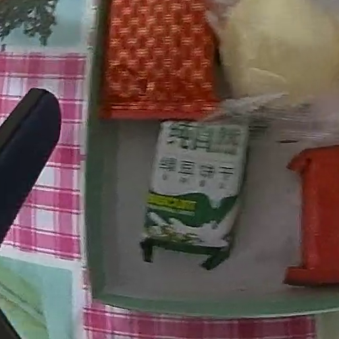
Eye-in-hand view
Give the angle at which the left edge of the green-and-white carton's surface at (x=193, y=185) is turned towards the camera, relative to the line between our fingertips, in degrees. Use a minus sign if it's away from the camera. -5
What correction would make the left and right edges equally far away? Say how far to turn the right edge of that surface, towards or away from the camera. turn it 9 degrees away from the camera
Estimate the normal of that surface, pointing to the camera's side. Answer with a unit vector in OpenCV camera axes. x=-0.20, y=-0.07, z=-0.98
